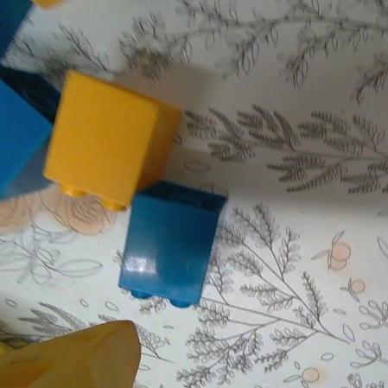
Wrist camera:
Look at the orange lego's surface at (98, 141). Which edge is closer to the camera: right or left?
the right edge

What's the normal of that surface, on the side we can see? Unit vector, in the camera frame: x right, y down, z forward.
x=-0.18, y=0.19, z=-0.97

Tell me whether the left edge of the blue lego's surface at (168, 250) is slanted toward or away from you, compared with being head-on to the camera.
away

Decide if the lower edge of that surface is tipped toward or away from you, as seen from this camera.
away

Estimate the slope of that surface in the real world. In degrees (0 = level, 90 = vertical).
1°

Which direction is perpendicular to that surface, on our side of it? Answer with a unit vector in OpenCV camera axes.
x=-0.19, y=0.19, z=-0.96

